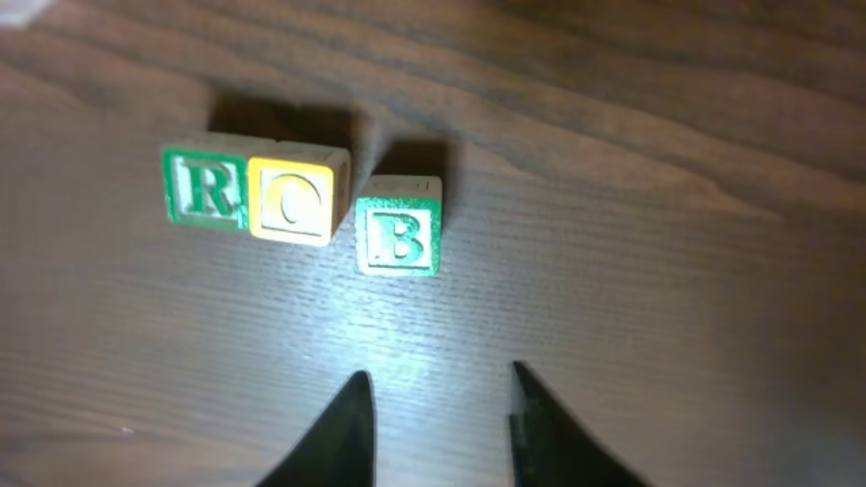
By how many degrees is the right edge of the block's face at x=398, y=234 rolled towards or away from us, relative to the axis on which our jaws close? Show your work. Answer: Normal (right, down, forward): (-0.04, 0.39, -0.92)
Line between the fingertips: (1.00, 0.01, 0.00)
Result: 2° towards.
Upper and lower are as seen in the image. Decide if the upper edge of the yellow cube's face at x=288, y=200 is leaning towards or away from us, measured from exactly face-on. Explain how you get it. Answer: Normal (right, down, forward): (-0.03, 0.38, -0.92)
Result: Towards.
